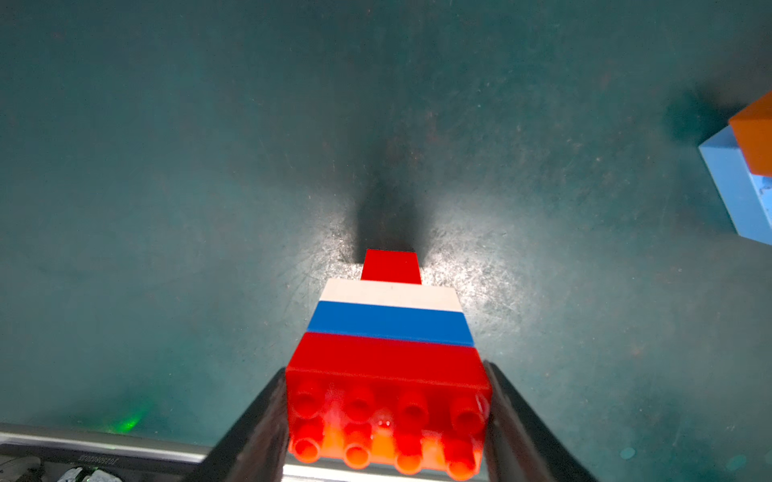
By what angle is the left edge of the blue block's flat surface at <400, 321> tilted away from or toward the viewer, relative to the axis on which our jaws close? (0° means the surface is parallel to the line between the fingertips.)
toward the viewer by 3°
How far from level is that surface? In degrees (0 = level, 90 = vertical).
86°
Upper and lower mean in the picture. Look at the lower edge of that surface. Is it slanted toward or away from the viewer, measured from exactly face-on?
toward the viewer
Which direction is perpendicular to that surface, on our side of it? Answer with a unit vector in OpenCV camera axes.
[0.05, -0.91, -0.41]
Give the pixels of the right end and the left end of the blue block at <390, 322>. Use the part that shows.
<473, 330> and <309, 315>
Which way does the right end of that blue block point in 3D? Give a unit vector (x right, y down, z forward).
[1.00, 0.07, -0.04]
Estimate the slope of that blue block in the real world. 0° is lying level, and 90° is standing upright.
1°
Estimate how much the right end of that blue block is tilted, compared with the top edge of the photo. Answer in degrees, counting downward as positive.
5
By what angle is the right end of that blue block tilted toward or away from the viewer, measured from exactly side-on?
0°
